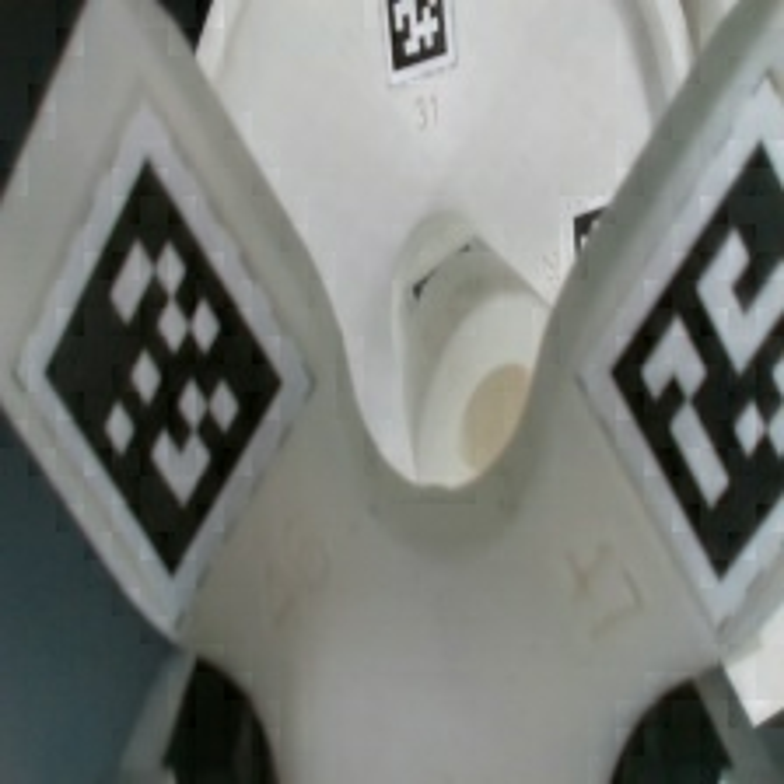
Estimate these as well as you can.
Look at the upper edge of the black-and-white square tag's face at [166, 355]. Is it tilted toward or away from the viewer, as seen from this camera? toward the viewer
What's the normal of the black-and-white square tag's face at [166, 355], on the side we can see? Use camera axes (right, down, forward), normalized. (0.00, 0.33, -0.94)
